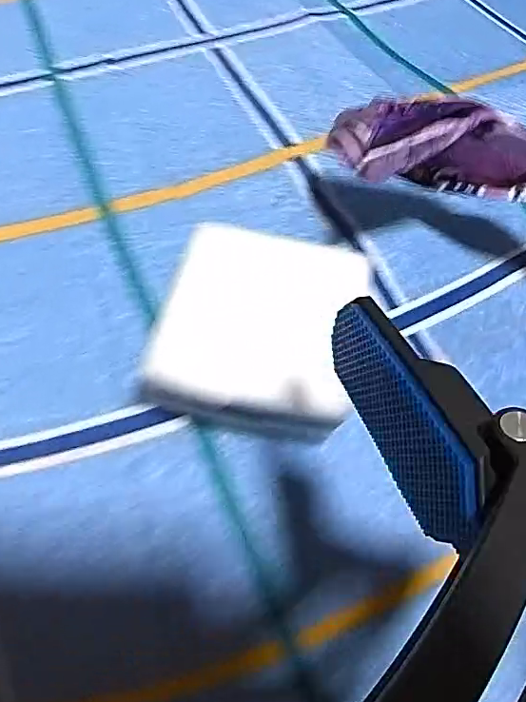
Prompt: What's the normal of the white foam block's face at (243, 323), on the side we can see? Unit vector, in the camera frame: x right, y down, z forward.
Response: (0.12, -0.36, -0.93)

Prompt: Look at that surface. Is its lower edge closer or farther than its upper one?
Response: Closer

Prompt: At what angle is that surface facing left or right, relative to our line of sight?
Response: 5 deg right

